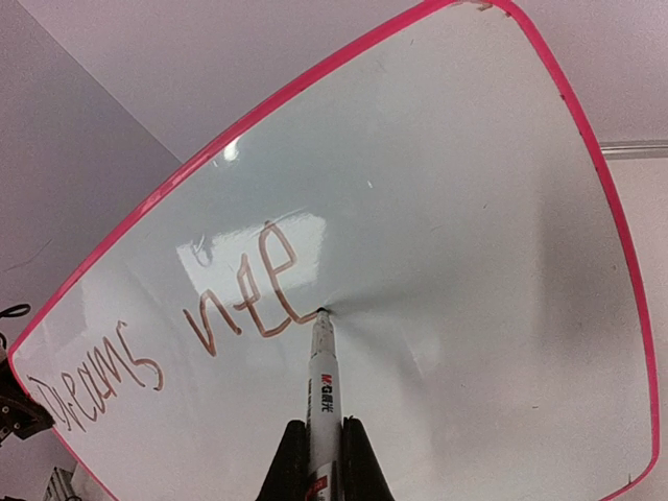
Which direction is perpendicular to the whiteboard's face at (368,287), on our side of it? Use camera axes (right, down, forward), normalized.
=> (-0.13, 0.30, -0.95)
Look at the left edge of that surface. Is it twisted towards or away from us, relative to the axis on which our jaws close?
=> Away
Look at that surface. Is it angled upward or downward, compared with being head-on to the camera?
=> Down
